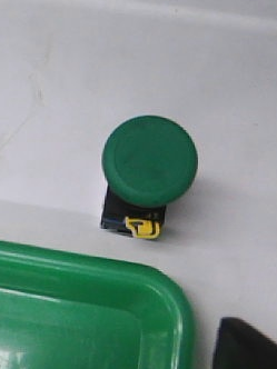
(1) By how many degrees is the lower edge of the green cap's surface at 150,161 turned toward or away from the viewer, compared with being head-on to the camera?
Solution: 21 degrees toward.
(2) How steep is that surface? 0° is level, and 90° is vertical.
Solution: 3 degrees.
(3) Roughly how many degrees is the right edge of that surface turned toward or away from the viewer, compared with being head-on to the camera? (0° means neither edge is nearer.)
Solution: 6 degrees away.
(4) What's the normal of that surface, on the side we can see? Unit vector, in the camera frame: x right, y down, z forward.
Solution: (0.08, -0.32, -0.94)
